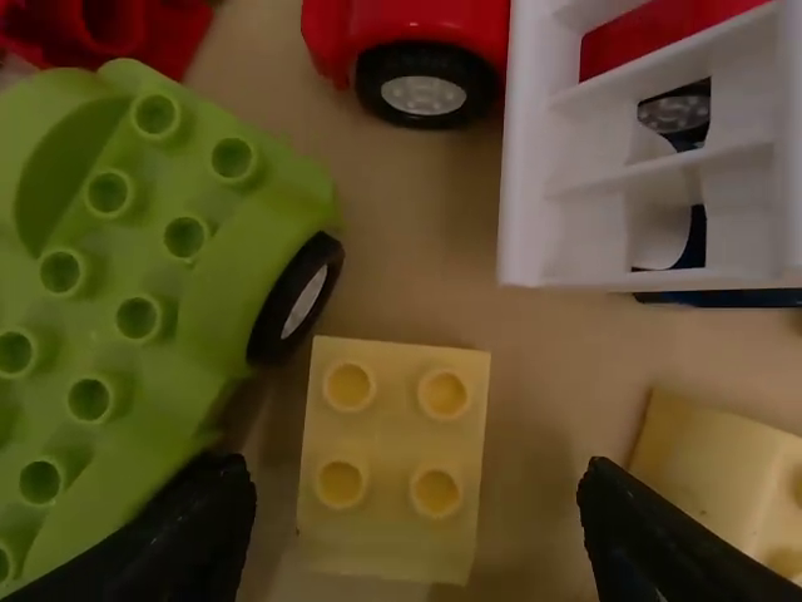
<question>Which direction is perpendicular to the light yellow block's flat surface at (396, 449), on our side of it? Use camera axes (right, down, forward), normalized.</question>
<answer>[-0.06, -0.09, -0.99]</answer>
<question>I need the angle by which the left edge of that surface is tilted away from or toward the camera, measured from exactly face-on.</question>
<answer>Away from the camera by 4 deg</answer>
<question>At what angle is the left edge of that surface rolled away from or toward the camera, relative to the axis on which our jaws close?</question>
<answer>Away from the camera by 2 deg</answer>
